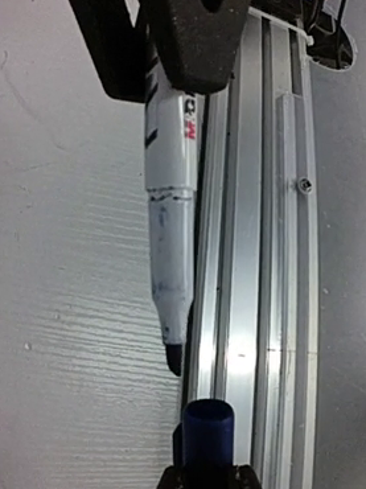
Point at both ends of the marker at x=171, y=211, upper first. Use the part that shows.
x=169, y=49 and x=176, y=374
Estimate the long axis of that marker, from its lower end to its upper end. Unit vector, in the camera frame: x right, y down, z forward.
x=-0.03, y=-1.00, z=-0.06
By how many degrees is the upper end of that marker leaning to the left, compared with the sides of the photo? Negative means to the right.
1
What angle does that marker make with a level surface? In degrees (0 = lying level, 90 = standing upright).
18°
